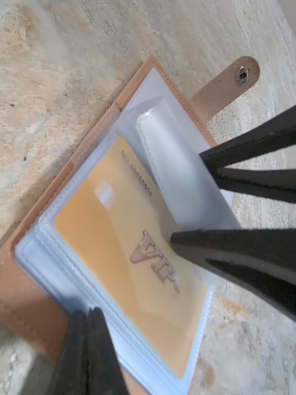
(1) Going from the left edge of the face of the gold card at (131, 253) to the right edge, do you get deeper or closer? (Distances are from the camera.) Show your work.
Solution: Normal (right, down, forward): [0.75, -0.18, -0.63]
Result: deeper
